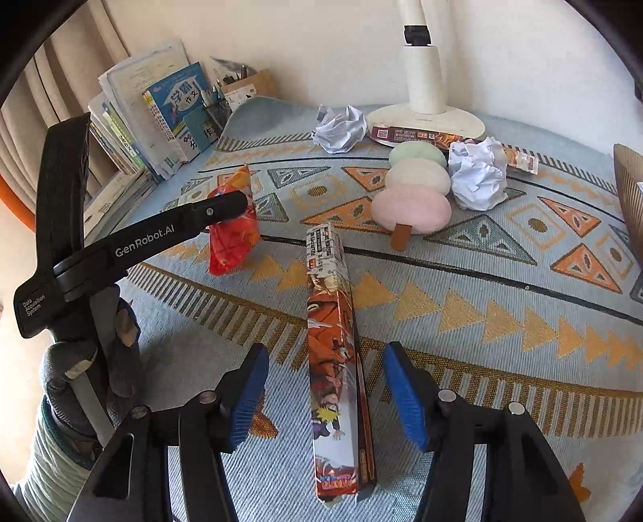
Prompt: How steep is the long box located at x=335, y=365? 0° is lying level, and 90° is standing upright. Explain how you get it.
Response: Ends: lower x=346, y=503; upper x=323, y=223
Axis, upper to lower (right, down, forward): (0.06, 0.78, -0.62)
Up: (-0.26, -0.62, -0.74)
Result: 2 degrees

